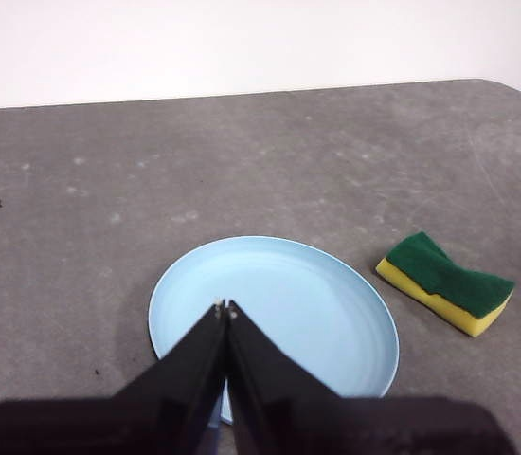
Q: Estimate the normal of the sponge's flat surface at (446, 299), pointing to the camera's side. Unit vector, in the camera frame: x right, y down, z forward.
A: x=-0.71, y=0.18, z=-0.68
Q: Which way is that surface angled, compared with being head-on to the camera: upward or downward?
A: down
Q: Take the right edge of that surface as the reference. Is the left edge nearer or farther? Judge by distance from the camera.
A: farther
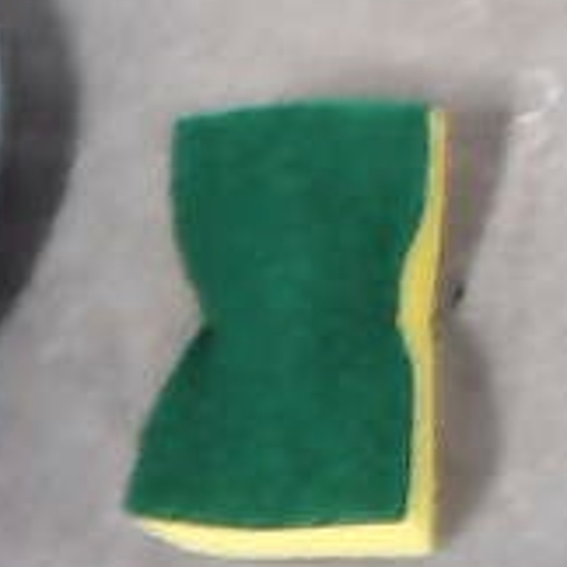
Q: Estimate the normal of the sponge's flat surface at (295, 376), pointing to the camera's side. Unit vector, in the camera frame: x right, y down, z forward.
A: x=-0.24, y=-0.33, z=-0.91
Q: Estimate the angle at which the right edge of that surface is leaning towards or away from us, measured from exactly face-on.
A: towards by 14°
